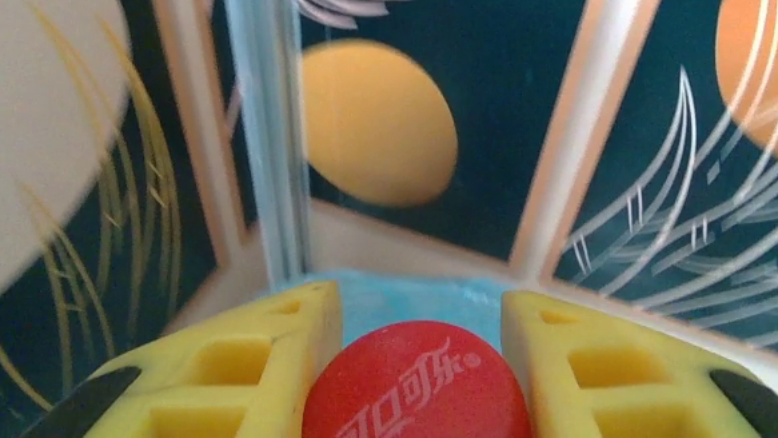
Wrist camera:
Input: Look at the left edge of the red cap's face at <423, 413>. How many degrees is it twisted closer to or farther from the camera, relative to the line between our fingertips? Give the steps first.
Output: Normal (right, down, forward): [-0.05, -0.76, -0.65]
Line between the fingertips: [1.00, 0.00, -0.04]
Result: 1 degree farther from the camera
